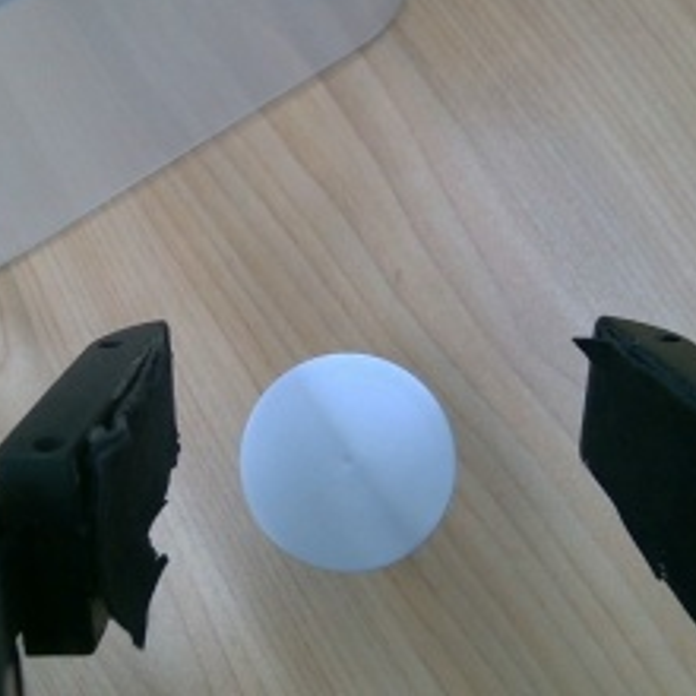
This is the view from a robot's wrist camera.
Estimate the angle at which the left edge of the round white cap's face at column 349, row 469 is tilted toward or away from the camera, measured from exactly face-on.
1 degree toward
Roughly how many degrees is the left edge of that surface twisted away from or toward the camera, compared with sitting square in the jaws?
1 degree away
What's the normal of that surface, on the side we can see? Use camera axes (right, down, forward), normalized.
x=0.02, y=-0.11, z=-0.99
